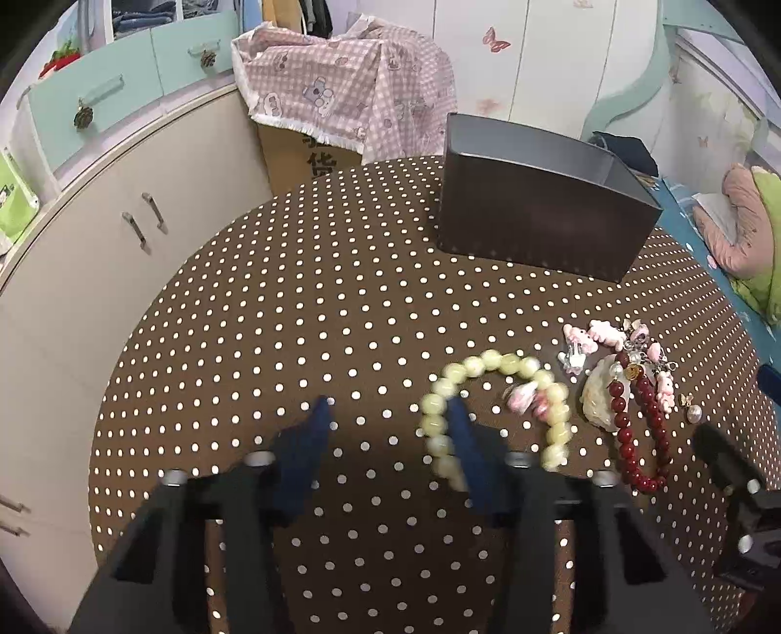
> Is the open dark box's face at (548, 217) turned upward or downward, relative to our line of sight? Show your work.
Normal (right, down, forward): x=-0.16, y=0.80, z=-0.58
Result: Downward
